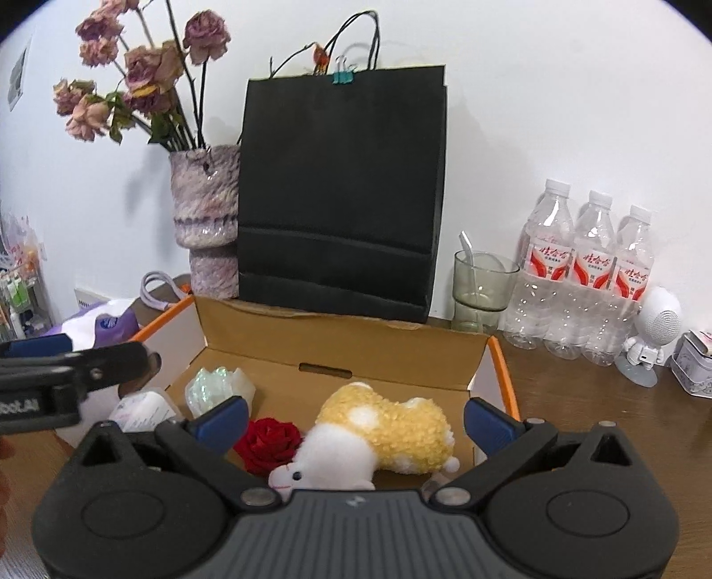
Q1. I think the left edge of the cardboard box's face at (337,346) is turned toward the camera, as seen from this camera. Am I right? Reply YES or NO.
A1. NO

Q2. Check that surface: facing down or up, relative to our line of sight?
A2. Down

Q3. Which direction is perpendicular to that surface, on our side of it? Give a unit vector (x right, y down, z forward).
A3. (-0.21, 0.40, -0.89)

